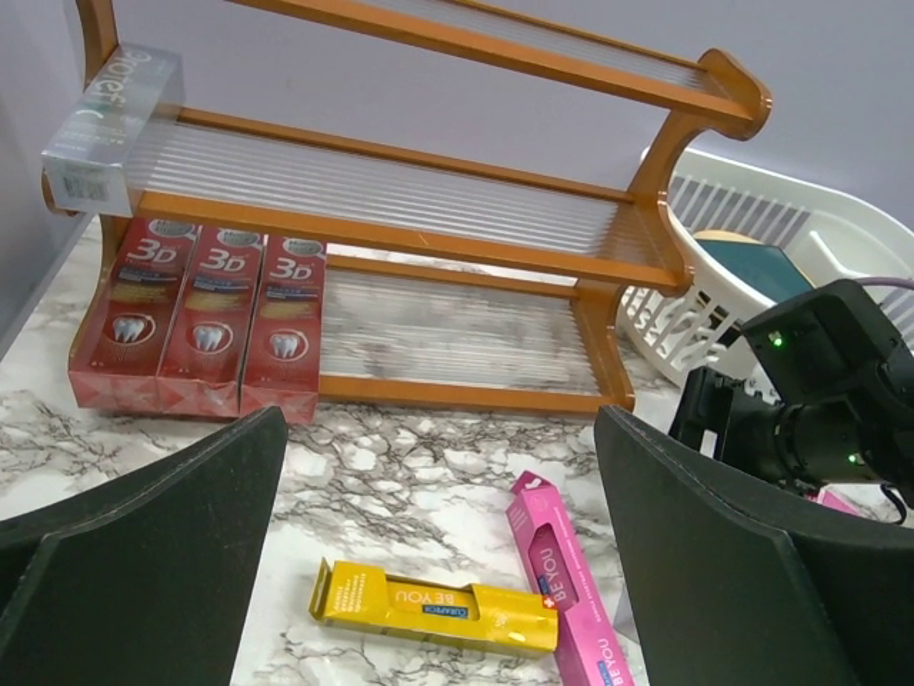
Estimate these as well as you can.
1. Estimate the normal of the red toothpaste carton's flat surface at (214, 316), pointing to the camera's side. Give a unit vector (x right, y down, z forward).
[0.25, -0.69, -0.68]
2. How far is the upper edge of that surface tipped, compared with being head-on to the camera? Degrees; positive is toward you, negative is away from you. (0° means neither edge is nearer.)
-46
